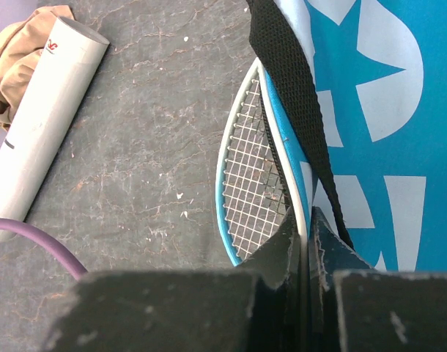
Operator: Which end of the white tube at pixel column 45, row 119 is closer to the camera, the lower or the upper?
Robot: the upper end
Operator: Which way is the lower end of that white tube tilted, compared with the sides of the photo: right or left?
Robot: left
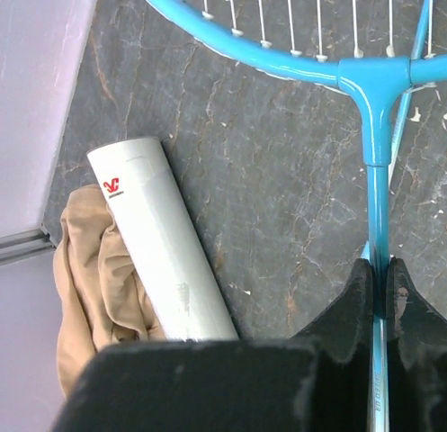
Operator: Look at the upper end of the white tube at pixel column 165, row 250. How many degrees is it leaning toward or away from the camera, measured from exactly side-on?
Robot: toward the camera by 2°
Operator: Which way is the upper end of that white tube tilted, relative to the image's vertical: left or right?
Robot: left
